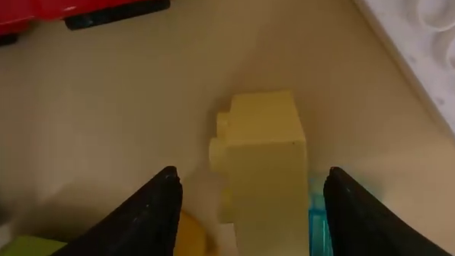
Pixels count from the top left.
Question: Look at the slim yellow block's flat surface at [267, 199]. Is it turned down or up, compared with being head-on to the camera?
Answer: down

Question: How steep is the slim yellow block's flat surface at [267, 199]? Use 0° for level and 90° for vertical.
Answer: 2°

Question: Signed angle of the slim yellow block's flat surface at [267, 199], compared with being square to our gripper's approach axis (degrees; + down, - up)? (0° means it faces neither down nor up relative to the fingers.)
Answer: -11

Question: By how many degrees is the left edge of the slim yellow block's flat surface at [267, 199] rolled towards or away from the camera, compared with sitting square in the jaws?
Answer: 2° away from the camera

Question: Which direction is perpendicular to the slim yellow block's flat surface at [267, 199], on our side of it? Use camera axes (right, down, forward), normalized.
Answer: (-0.11, 0.43, -0.90)

